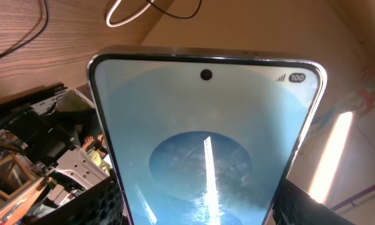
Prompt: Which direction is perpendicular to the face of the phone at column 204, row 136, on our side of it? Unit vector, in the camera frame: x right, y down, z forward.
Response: (-0.07, 0.48, -0.88)

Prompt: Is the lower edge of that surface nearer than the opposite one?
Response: no

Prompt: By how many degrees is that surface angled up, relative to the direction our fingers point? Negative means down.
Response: -2

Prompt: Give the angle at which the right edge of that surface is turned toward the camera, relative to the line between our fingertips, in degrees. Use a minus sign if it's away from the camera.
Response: 0

